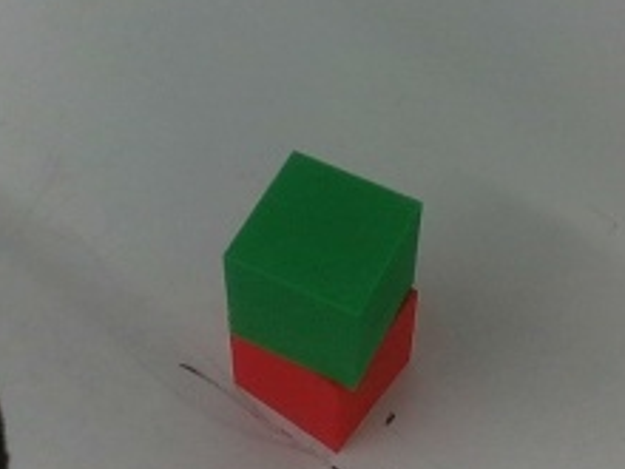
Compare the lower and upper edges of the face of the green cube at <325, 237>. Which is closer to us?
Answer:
lower
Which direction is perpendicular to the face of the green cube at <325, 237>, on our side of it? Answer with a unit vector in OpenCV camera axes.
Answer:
(0.03, -0.52, -0.85)
